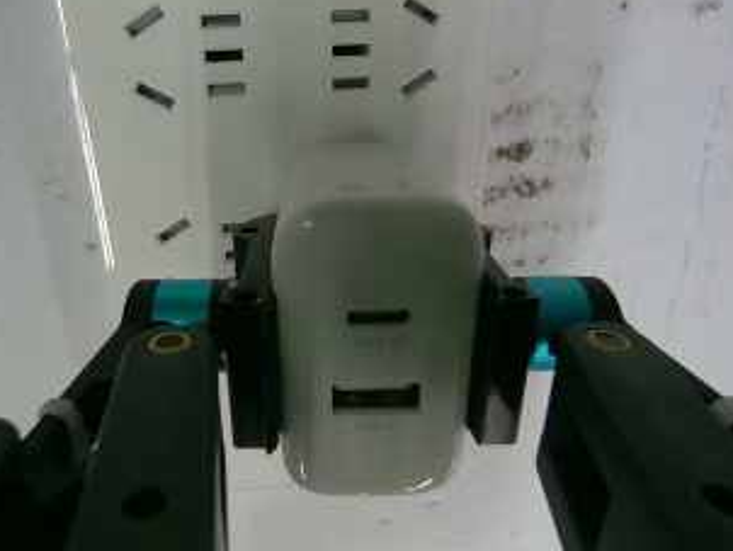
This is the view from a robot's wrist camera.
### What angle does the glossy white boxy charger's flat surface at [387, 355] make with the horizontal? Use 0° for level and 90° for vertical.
2°

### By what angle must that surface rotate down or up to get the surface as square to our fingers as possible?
turn it 2° up

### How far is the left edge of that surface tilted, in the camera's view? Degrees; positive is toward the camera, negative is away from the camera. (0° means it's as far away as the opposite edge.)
15

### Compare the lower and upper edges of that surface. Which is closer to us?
the upper edge

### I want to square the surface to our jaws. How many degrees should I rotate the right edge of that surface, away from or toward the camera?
turn it 5° toward the camera

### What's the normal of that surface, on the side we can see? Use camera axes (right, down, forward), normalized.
x=0.20, y=0.36, z=-0.91

